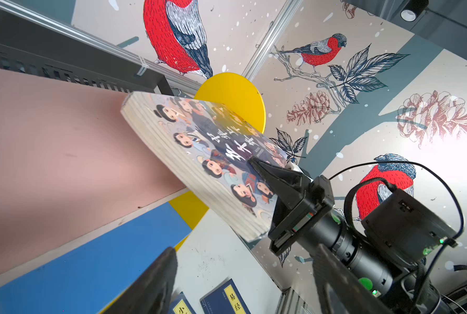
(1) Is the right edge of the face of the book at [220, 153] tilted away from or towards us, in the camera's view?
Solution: Away.
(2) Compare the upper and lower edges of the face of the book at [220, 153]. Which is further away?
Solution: Upper.
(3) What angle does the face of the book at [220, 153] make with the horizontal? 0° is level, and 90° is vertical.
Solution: 4 deg.
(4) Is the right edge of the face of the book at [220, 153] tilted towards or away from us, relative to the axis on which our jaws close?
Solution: Away.
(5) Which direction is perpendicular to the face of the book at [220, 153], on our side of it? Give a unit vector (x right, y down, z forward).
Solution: (0.57, -0.70, -0.43)
